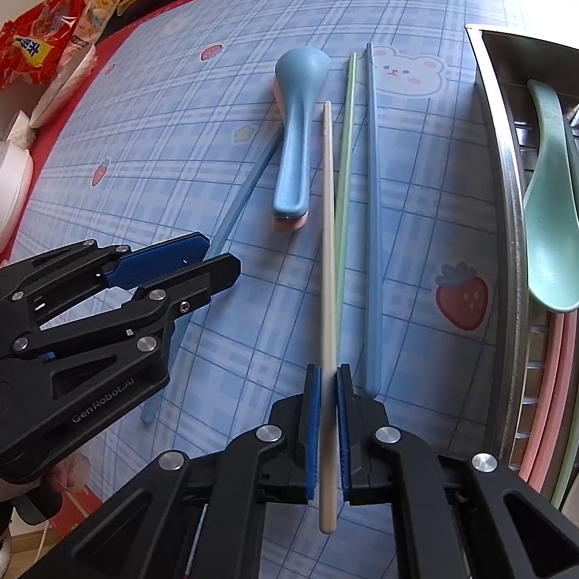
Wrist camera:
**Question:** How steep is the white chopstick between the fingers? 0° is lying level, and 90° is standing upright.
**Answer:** 9 deg.

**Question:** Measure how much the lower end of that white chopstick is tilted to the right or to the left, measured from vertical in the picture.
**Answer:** 0 deg.

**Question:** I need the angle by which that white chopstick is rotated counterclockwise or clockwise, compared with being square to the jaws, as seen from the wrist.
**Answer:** 0 deg.

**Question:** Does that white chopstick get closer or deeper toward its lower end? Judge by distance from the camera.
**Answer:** Closer.

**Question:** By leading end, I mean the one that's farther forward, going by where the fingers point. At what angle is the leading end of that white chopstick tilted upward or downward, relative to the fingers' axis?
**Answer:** 55 deg up.

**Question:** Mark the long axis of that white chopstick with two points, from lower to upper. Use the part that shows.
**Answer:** 328,533 and 327,101

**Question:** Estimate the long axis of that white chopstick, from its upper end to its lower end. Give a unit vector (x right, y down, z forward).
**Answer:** (-0.04, 0.94, -0.35)

